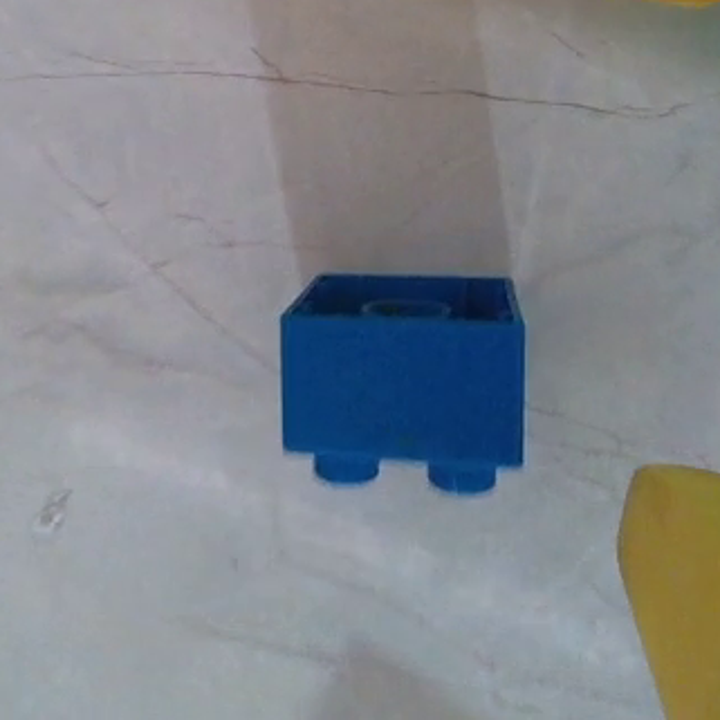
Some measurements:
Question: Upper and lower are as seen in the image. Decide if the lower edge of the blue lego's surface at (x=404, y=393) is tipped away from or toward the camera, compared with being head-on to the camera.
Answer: Away from the camera

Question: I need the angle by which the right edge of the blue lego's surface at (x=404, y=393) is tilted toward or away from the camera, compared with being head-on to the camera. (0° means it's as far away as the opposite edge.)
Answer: Toward the camera by 5°

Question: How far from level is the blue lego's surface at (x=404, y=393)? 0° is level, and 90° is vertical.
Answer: 1°

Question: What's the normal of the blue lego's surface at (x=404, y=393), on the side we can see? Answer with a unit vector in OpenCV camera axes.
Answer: (-0.12, 0.29, -0.95)

